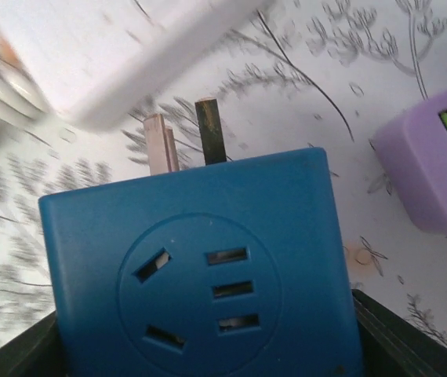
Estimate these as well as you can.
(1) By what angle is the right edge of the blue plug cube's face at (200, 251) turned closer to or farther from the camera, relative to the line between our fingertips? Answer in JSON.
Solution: {"direction": "farther", "degrees": 1}
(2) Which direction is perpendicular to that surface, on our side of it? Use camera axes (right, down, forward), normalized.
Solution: (0.01, -0.03, -1.00)
